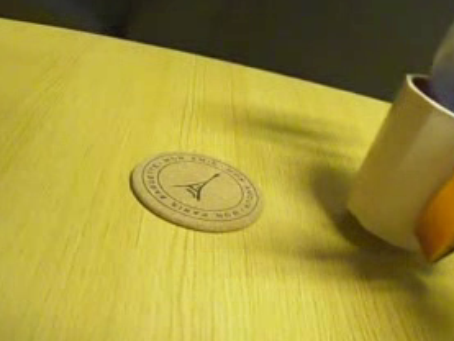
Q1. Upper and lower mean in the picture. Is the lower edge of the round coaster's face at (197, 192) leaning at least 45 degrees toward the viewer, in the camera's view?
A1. yes

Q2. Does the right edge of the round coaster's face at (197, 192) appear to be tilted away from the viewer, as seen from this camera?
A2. yes

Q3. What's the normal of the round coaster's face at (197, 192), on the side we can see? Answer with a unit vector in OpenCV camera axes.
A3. (0.27, -0.81, -0.53)

